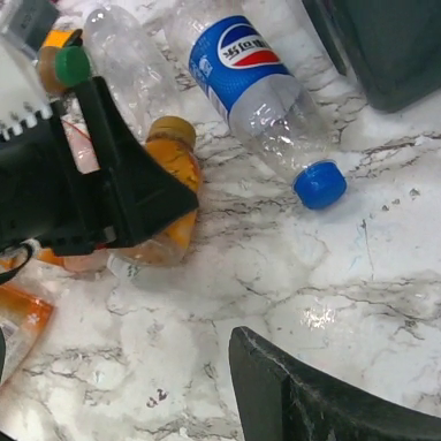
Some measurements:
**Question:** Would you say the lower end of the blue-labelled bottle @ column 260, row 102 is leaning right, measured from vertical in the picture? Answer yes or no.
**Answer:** Yes

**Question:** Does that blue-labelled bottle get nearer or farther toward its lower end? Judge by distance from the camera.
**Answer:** Nearer

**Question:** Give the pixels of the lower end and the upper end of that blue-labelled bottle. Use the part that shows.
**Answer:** column 337, row 200 and column 178, row 1

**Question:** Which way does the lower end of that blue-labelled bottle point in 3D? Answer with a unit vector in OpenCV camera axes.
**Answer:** [0.50, 0.77, -0.39]

